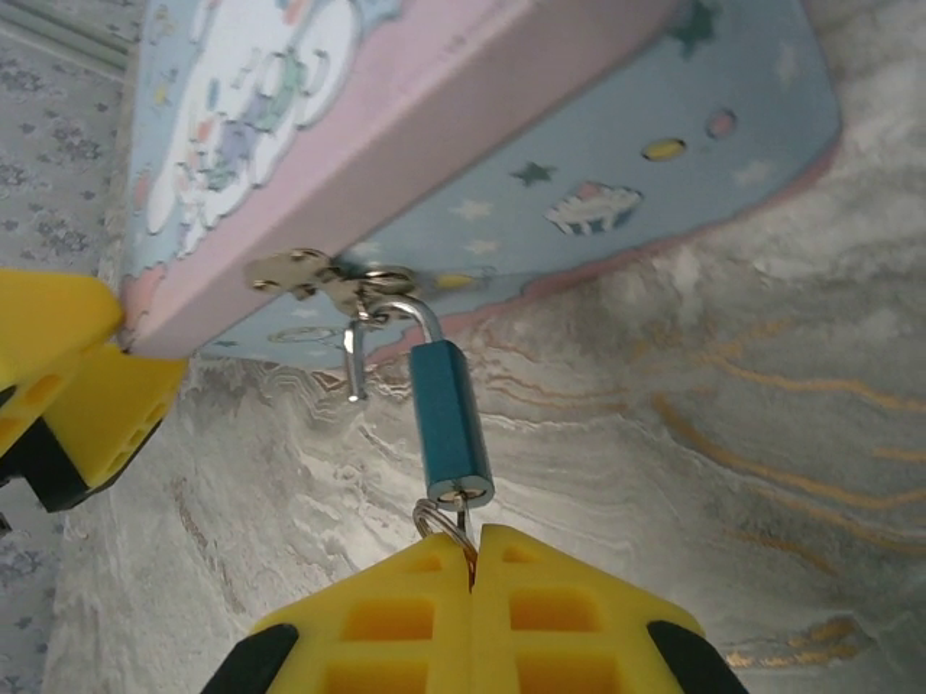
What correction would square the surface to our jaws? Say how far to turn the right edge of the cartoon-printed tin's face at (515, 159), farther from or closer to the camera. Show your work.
Normal (right, down, forward): (0.12, 0.96, -0.26)
Line between the fingertips: (1.00, -0.01, -0.01)
Result: turn it closer to the camera by 6°
